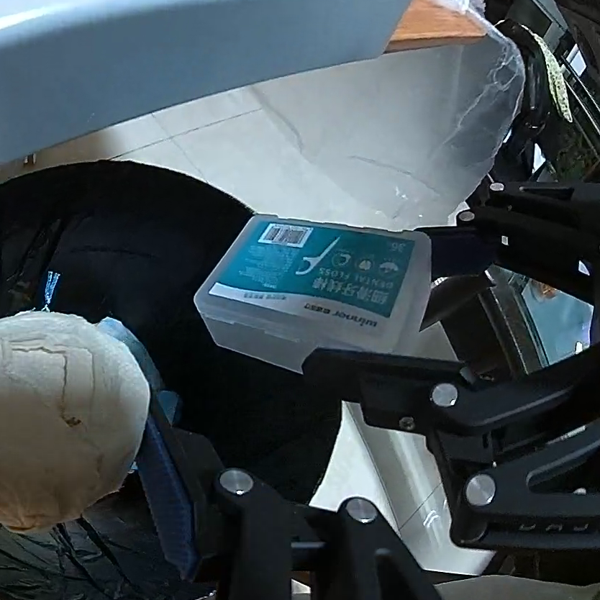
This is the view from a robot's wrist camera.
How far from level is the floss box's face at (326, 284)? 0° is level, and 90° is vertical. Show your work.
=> Normal (right, down, forward): [-0.15, -0.69, -0.71]
Up: [0.48, -0.36, -0.80]
Result: 42 degrees.
